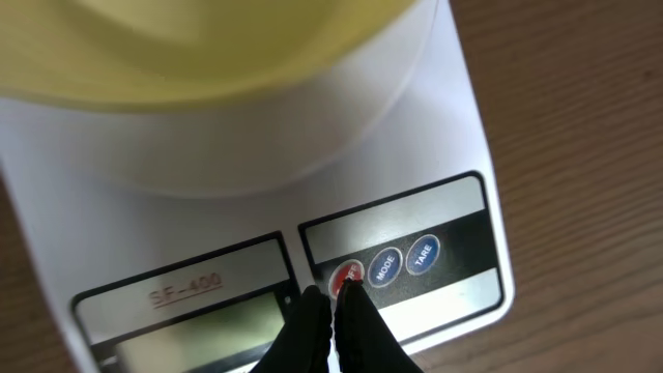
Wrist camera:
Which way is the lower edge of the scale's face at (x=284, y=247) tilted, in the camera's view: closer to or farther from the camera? Farther.
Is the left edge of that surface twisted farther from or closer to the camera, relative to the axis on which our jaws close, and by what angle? 10° closer.
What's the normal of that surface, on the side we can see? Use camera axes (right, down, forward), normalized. x=0.16, y=0.10, z=-0.98
